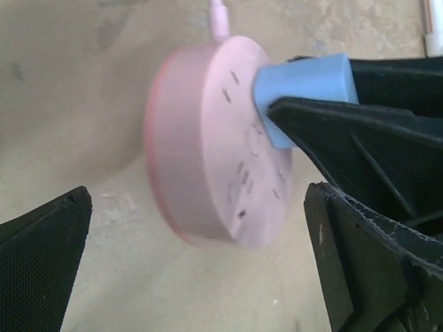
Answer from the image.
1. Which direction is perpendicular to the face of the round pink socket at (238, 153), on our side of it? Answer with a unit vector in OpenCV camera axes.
(0.83, -0.03, -0.56)
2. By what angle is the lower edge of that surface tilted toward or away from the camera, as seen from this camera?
toward the camera by 6 deg
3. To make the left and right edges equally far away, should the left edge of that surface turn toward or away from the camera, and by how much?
turn it away from the camera by 58 deg
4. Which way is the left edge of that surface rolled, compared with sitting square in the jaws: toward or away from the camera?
toward the camera
